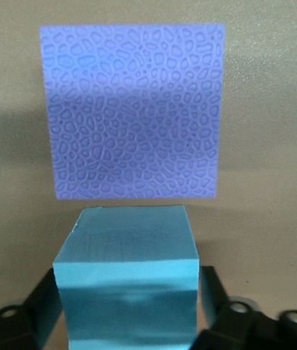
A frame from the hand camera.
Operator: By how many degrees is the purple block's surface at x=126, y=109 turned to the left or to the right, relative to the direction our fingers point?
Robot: 0°
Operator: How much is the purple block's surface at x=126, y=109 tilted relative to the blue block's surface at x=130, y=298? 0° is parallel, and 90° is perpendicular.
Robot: 3°
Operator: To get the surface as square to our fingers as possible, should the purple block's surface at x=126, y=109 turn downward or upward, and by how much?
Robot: Turn it up by 12°
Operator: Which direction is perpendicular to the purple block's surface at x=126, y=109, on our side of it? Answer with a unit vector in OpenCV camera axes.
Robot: [0.00, 0.32, -0.95]
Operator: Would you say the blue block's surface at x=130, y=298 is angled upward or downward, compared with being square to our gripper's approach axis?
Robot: Down
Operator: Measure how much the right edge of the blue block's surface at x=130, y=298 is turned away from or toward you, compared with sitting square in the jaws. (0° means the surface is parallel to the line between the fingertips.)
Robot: Toward by 1°
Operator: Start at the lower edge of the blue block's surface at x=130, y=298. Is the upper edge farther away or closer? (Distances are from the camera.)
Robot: Closer
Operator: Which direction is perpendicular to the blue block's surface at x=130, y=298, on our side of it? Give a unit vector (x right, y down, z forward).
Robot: [-0.02, 0.27, -0.96]
